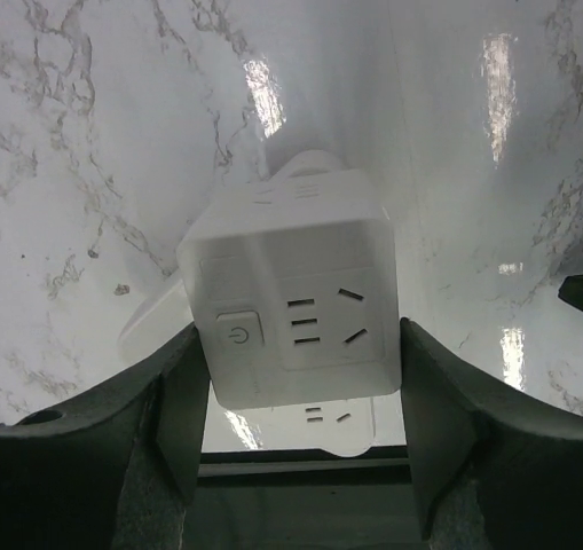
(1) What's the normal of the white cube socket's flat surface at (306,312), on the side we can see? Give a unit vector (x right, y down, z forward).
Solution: x=-0.02, y=0.41, z=-0.91
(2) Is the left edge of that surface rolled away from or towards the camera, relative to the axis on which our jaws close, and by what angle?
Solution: 1° towards the camera.
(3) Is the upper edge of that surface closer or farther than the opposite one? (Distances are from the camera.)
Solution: Closer.
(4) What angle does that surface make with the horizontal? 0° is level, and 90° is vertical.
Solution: 11°.
